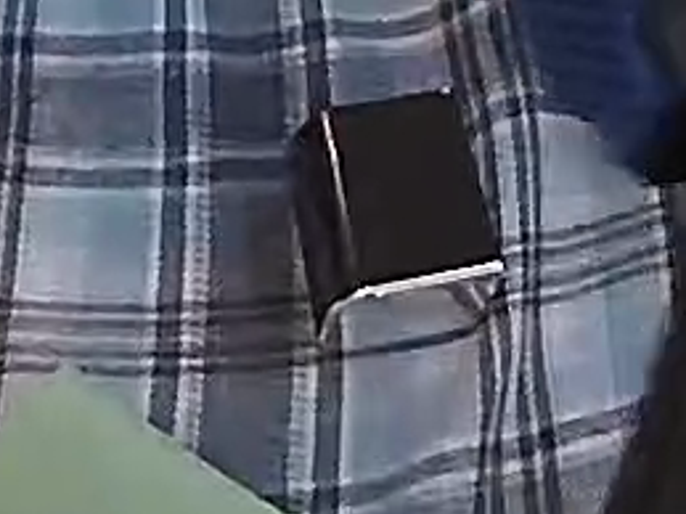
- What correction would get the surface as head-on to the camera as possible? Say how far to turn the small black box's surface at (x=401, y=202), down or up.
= Turn it 26° down.
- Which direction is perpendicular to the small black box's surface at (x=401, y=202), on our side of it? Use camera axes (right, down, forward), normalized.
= x=0.09, y=-0.41, z=-0.91
